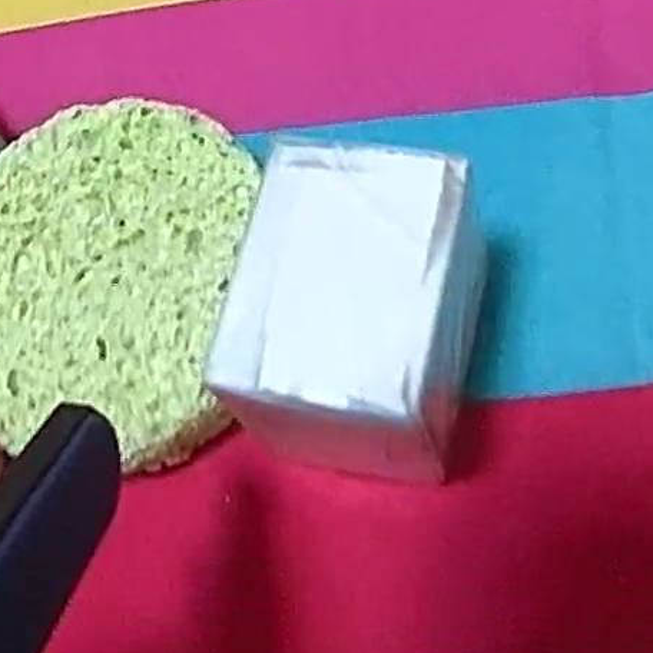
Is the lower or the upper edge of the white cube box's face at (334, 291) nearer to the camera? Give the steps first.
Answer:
Normal (right, down, forward): (-0.21, -0.34, -0.92)
Result: the lower edge
